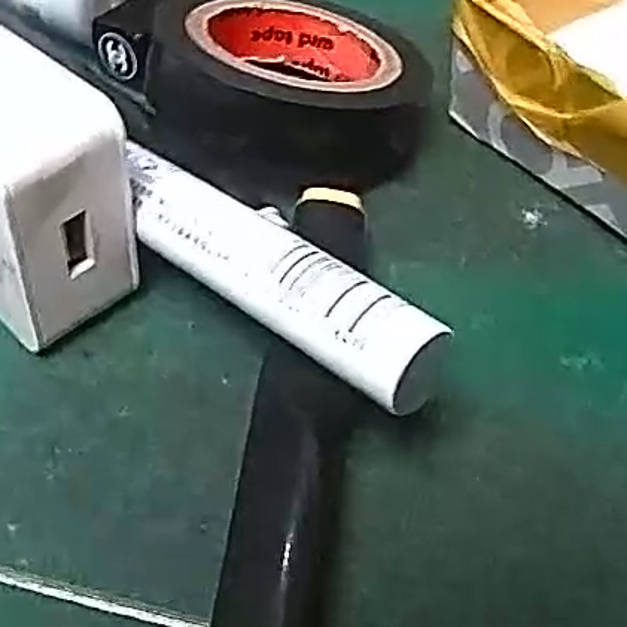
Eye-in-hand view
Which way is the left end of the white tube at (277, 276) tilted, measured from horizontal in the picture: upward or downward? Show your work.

Ends: left (113, 169); right (438, 389)
Result: Upward.

